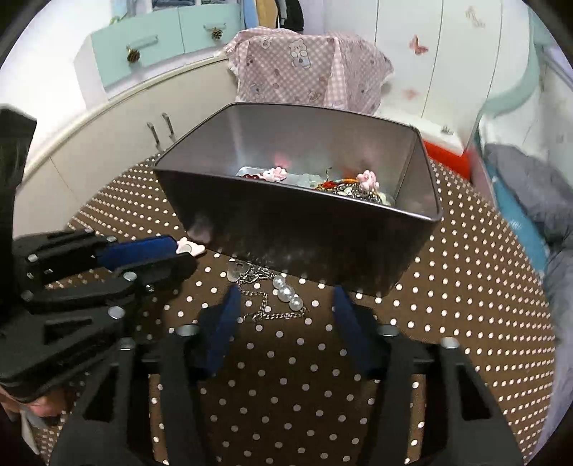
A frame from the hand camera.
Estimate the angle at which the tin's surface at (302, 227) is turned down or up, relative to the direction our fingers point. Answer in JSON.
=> {"direction": "down", "degrees": 38}
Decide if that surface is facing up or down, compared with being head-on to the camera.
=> down
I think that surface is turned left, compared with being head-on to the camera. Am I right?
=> yes
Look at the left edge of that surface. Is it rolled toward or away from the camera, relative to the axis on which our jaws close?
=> away
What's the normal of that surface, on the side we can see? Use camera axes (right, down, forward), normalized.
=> x=-0.35, y=0.74, z=-0.58
